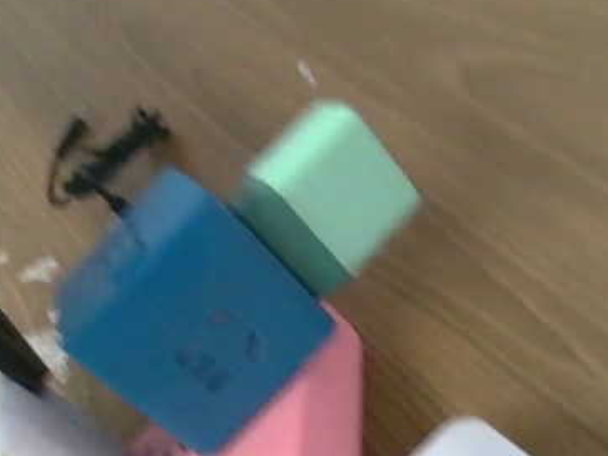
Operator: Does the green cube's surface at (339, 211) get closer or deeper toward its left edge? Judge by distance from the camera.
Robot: closer
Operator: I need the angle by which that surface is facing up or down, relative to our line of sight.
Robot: 6 degrees down
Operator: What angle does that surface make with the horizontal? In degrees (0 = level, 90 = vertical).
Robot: 62 degrees
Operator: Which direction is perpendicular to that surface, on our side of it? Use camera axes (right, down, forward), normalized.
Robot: [0.38, 0.12, -0.92]
